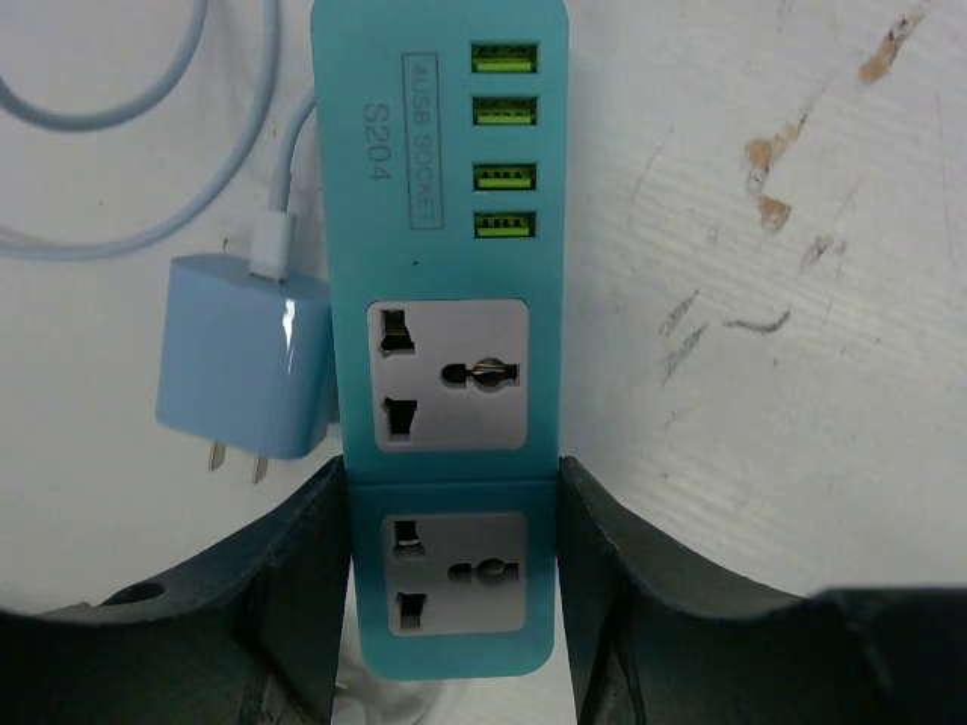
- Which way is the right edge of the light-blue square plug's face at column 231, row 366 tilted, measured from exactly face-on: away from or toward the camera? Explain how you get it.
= Normal (right, down, forward): x=-0.13, y=0.23, z=-0.96
Result: toward
